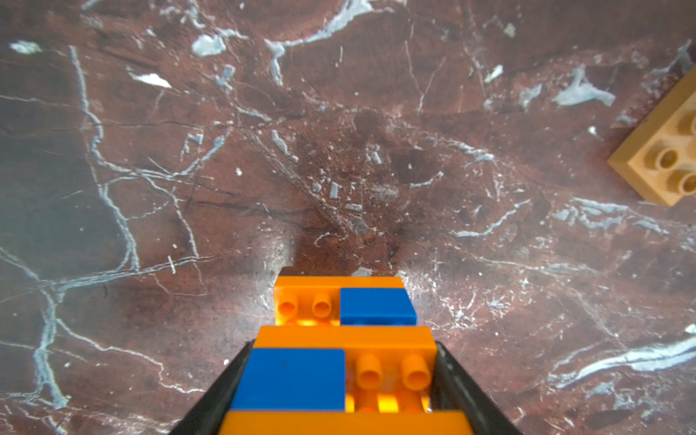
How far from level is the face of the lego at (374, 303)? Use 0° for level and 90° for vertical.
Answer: 83°
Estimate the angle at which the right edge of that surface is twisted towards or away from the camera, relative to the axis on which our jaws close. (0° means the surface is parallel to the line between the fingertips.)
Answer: 1° towards the camera
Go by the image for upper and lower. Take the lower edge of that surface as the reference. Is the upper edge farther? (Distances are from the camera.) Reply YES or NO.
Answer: YES
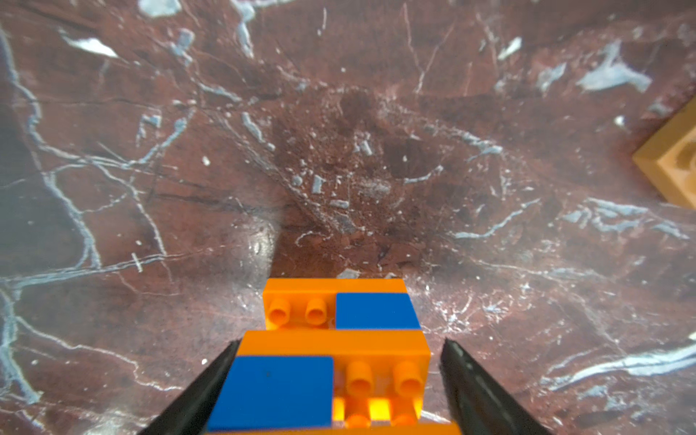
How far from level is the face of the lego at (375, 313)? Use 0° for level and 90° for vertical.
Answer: 82°
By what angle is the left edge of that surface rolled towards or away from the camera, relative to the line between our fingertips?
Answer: 3° towards the camera
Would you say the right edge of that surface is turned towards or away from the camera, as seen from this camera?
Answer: Away from the camera
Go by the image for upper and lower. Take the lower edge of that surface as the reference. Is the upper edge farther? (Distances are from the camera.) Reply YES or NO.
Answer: YES
